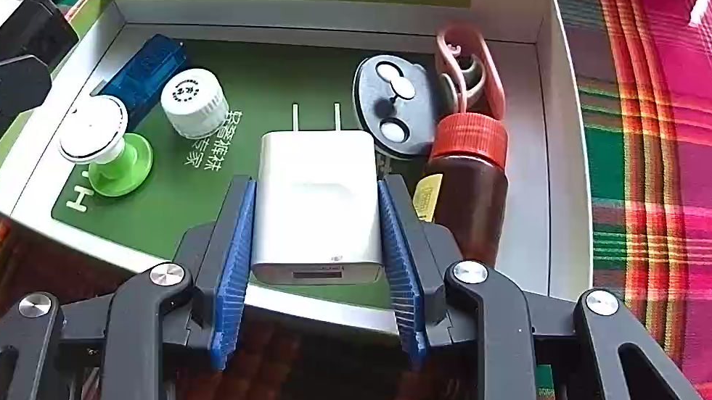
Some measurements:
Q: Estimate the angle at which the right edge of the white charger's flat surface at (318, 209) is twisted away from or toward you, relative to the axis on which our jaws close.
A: Toward by 1°.
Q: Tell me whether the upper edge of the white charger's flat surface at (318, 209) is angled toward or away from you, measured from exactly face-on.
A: Away.
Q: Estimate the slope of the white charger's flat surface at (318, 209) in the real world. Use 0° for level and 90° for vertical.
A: 8°.
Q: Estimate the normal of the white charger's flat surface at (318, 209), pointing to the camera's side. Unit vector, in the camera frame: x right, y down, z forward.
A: (0.07, -0.42, -0.91)
